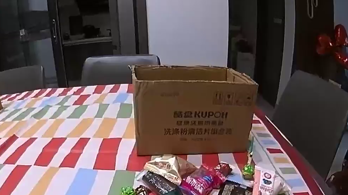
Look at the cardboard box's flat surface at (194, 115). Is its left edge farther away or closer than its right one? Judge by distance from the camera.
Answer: closer
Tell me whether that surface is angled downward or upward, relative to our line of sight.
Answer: down
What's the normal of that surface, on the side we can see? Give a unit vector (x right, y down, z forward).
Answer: [0.16, 0.34, -0.93]
